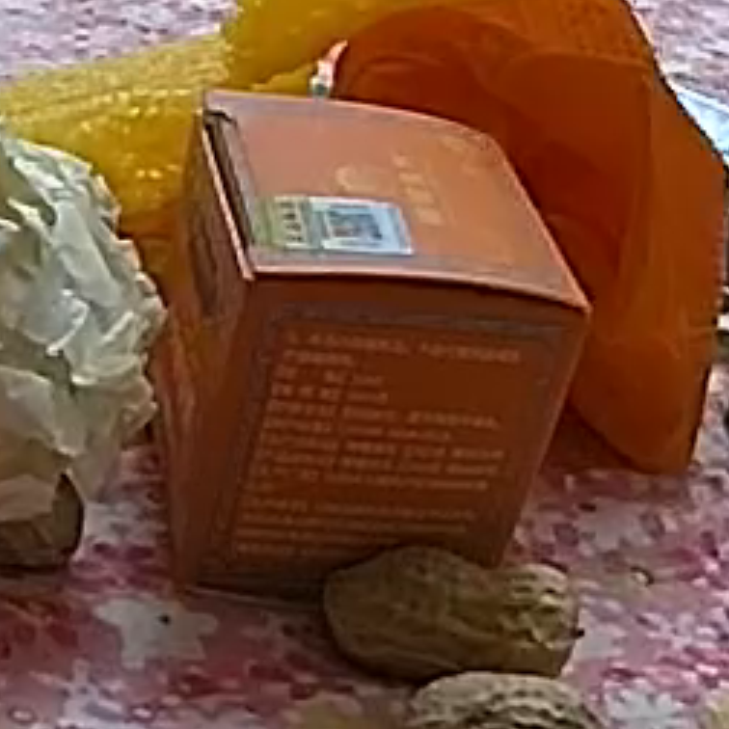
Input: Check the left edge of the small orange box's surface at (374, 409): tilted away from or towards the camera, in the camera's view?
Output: Towards the camera
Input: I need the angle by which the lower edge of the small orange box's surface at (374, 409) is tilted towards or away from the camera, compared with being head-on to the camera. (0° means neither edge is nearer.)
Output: Away from the camera by 35°
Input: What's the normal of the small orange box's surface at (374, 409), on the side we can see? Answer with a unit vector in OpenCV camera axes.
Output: x=0.20, y=0.53, z=-0.82
